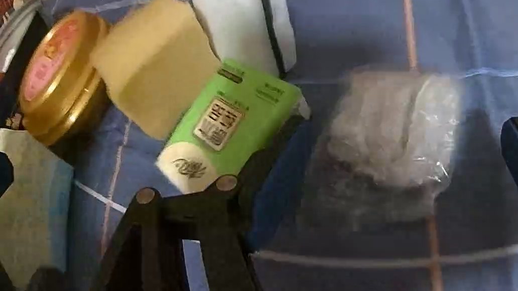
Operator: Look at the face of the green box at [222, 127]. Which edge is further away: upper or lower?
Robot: upper
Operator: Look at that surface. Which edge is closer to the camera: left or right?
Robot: right
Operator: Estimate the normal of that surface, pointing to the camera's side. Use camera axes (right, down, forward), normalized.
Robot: (-0.42, -0.38, -0.82)
